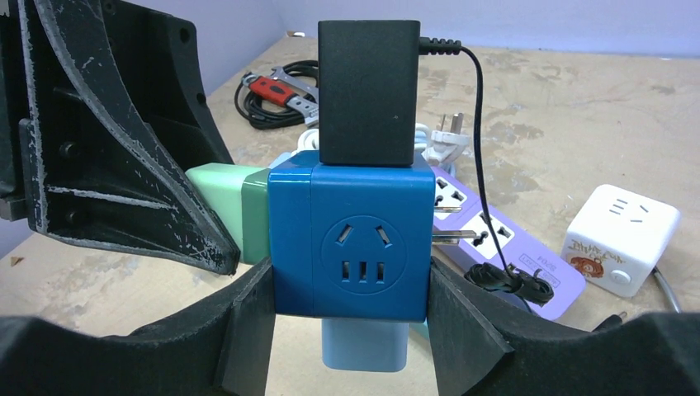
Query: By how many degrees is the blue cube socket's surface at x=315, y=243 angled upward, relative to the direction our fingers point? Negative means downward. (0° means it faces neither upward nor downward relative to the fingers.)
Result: 36
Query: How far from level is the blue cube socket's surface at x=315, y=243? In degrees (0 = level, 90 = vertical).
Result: 52 deg.
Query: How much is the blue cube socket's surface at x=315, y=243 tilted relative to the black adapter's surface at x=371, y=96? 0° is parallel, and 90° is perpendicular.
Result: 3 deg.
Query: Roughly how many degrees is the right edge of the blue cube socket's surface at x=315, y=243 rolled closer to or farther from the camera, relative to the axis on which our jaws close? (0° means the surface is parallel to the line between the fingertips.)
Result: 5 deg closer to the camera.
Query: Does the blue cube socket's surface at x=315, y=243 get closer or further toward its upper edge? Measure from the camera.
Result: Closer.
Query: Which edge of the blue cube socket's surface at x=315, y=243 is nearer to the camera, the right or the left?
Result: The right edge.
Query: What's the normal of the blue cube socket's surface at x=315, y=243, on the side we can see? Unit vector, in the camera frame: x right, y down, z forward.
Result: [-0.11, 0.16, -0.98]
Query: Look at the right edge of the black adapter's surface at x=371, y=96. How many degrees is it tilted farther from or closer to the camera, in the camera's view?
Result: 1 deg closer to the camera.
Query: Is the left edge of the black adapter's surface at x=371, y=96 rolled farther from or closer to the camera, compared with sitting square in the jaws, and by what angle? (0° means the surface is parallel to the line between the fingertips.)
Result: 3 deg farther from the camera.
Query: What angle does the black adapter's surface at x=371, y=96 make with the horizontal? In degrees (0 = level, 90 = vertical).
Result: 55 deg.
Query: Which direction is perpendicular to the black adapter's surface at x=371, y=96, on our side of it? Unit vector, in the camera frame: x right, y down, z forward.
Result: [-0.07, 0.21, -0.98]
